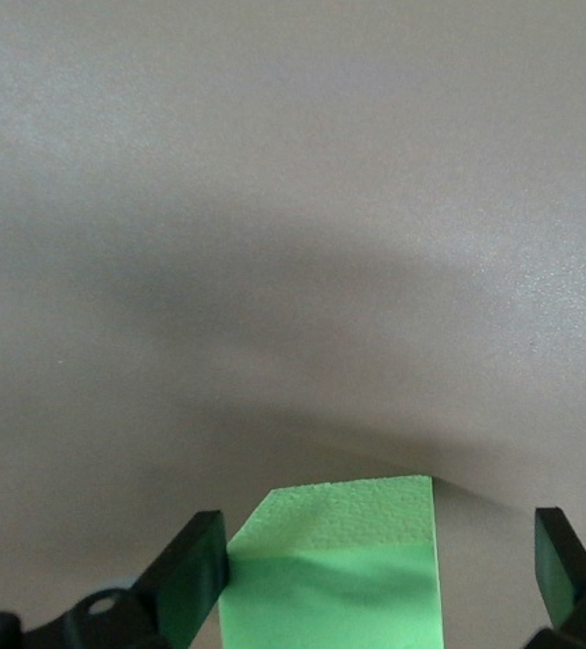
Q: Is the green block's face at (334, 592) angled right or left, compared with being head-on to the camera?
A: left
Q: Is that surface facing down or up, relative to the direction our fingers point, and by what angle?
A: 7° up
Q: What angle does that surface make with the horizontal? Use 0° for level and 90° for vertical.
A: 7°
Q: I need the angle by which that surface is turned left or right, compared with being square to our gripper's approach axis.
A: 0°
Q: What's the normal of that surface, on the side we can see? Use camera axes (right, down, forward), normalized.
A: [-0.23, -0.02, -0.97]
